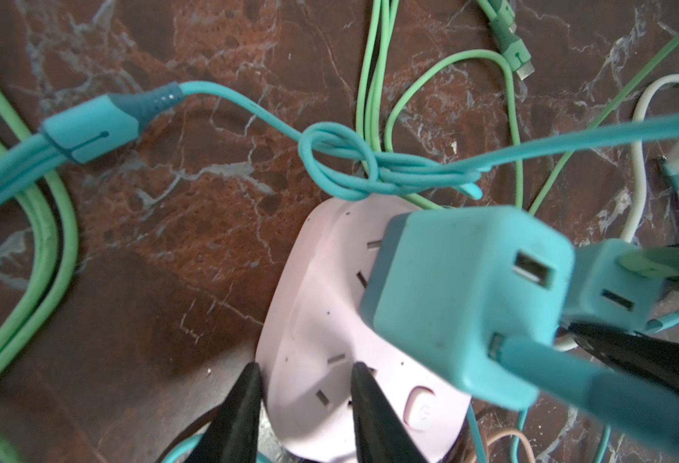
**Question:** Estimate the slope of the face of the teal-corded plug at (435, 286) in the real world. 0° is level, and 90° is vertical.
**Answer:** 88°

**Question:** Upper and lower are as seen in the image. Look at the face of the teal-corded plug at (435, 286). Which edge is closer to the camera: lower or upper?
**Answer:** lower

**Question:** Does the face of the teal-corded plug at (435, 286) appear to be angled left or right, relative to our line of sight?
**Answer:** left

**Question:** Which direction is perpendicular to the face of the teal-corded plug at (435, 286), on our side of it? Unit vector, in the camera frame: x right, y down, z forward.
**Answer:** [-0.84, -0.37, -0.40]

